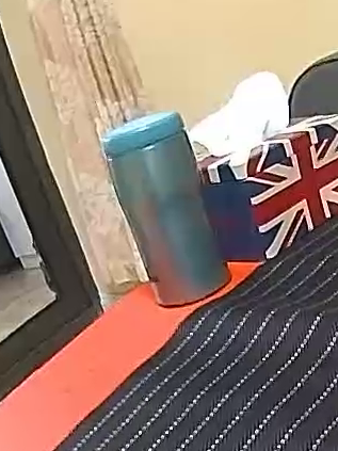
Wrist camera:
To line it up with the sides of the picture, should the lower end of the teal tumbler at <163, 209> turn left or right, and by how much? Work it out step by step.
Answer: Ends: lower <192, 301>; upper <137, 118>
Result: Turn it 17° left
